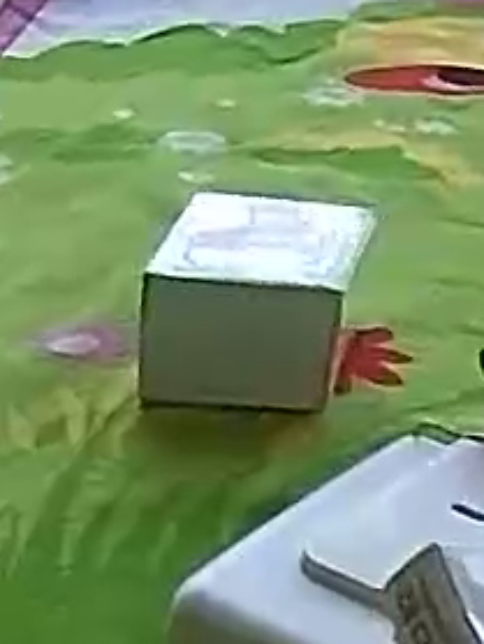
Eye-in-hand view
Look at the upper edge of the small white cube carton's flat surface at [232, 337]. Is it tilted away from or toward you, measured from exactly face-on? Toward
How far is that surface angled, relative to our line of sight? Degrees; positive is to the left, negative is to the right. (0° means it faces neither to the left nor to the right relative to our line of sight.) 14
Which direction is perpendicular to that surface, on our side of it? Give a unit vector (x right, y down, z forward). x=-0.22, y=0.47, z=-0.86
